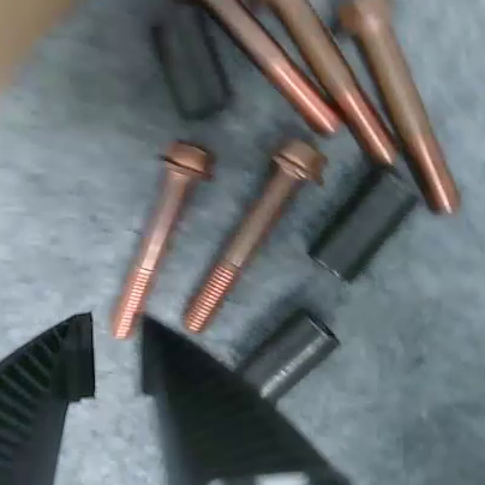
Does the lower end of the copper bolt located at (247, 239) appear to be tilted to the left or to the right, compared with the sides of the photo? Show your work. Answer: Ends: lower (189, 329); upper (309, 144)
Result: left
